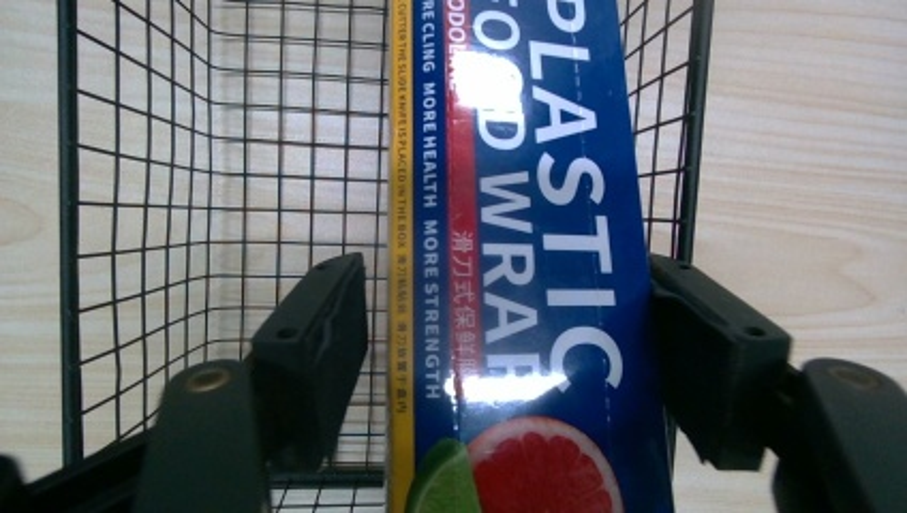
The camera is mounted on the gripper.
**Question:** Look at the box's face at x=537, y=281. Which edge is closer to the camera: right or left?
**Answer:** left

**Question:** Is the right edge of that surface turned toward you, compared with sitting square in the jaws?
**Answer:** nope

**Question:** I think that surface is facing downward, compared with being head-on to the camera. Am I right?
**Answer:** nope

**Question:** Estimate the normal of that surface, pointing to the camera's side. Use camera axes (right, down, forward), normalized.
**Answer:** [0.16, -0.22, -0.96]

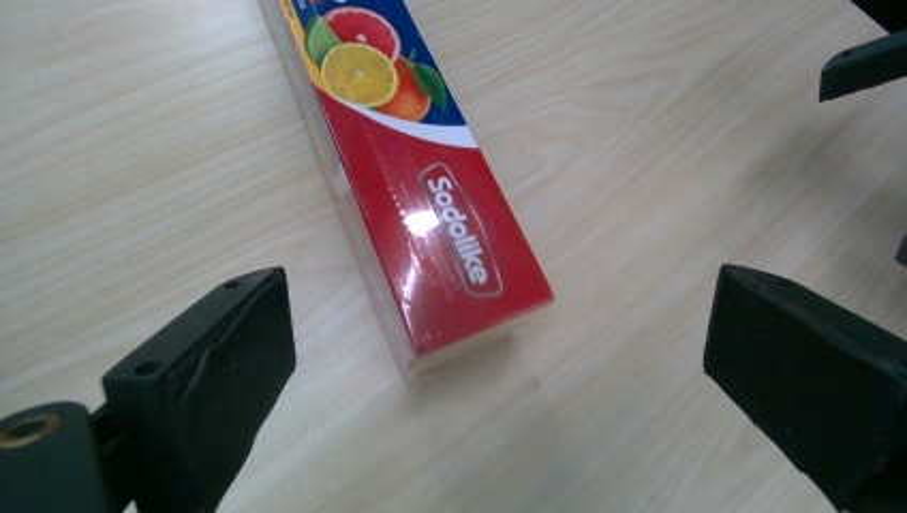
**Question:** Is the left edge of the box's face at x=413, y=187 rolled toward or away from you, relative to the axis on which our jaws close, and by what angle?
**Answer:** toward by 11°

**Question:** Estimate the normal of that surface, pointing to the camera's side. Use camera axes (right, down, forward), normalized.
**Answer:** [0.18, -0.35, -0.92]

